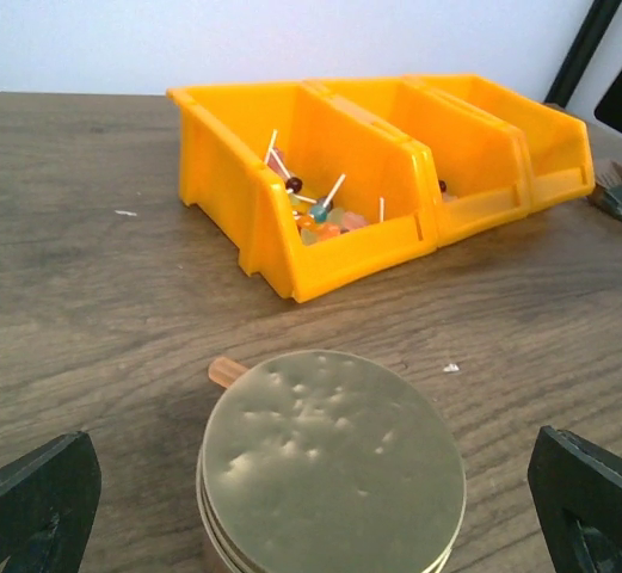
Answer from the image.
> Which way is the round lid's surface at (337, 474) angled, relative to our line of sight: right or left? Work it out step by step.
Normal (right, down, forward): [0.15, -0.76, -0.63]
Result: Right
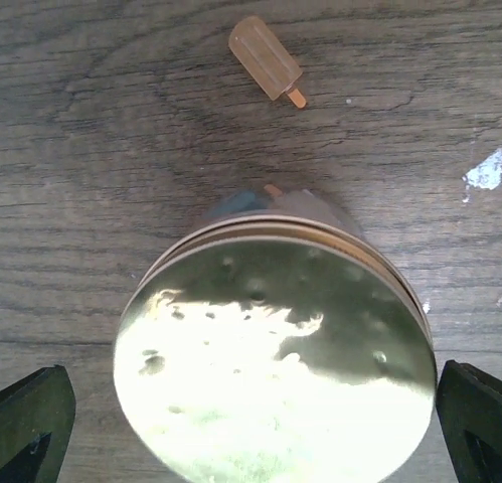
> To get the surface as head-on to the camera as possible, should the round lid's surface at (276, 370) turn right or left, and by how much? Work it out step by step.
Normal (right, down, forward): [-0.09, 0.27, -0.96]
Result: Turn it 2° right
